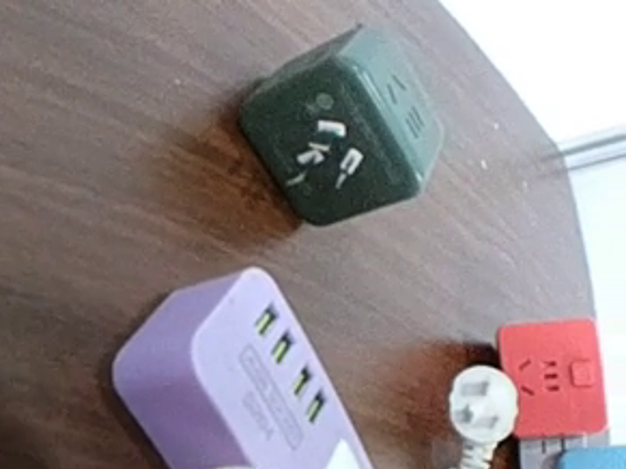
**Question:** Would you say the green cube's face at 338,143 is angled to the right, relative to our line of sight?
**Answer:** Nope

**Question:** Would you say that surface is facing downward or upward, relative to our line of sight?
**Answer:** Down

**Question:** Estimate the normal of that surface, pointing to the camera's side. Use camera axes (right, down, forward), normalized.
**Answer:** [-0.29, 0.46, -0.84]

